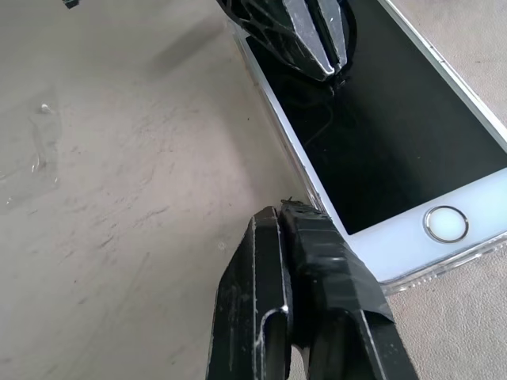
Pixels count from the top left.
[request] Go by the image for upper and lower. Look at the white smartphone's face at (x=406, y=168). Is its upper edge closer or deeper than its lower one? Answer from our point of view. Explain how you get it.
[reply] Normal (right, down, forward): [-0.19, -0.38, -0.91]
Result: deeper
